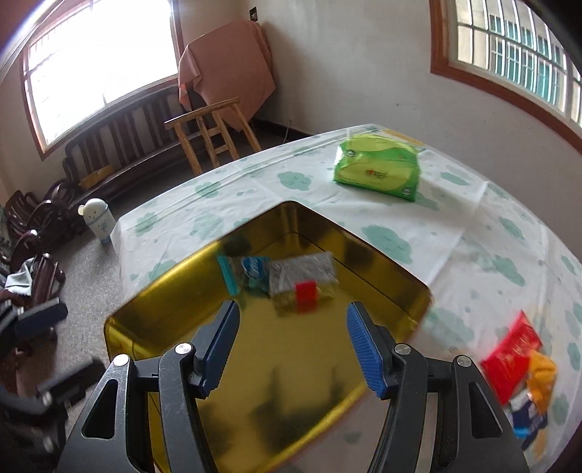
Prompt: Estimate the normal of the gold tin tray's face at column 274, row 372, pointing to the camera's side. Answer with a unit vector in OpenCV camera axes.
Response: x=-0.09, y=-0.70, z=-0.71

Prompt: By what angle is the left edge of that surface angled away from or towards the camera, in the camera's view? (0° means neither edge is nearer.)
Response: away by 9 deg

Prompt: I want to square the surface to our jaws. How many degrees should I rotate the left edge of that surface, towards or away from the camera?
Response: turn it towards the camera by 5 deg

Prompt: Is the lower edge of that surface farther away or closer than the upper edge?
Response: closer

